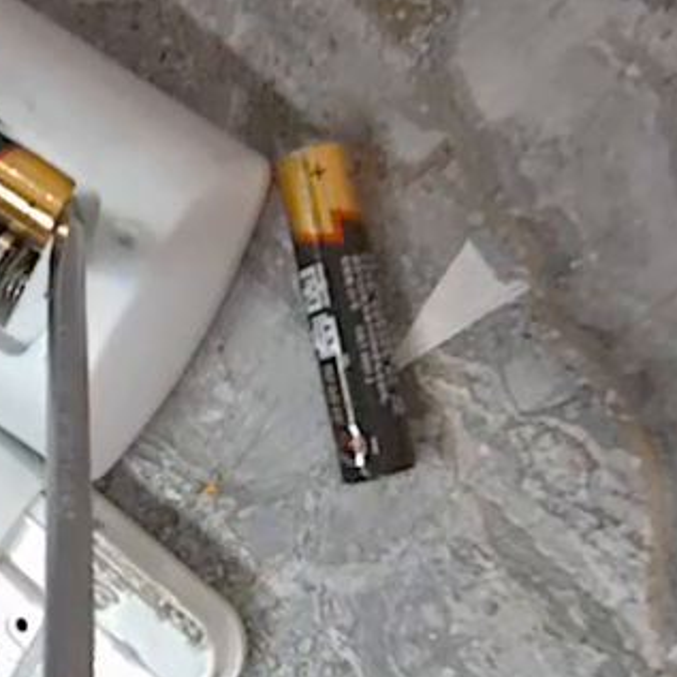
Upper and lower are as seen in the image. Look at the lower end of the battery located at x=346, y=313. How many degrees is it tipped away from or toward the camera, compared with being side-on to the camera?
toward by 7 degrees
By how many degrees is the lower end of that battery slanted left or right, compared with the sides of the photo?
right by 12 degrees
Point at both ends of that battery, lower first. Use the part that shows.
x=380, y=477 and x=310, y=145
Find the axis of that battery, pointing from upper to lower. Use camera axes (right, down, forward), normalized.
(0.23, 0.97, -0.11)
